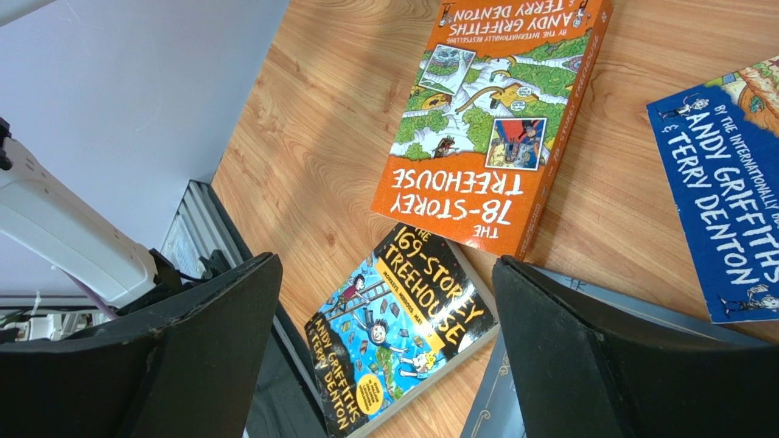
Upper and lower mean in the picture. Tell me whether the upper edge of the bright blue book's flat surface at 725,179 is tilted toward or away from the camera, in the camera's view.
Away.
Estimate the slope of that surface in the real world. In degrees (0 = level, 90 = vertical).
4°.
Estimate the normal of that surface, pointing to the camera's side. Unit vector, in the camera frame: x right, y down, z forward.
x=-0.68, y=-0.22, z=-0.70
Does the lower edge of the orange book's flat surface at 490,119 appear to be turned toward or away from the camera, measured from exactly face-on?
Toward.
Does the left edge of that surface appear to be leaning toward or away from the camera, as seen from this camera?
Away.
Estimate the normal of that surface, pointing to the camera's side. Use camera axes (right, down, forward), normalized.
x=-0.55, y=-0.18, z=-0.82
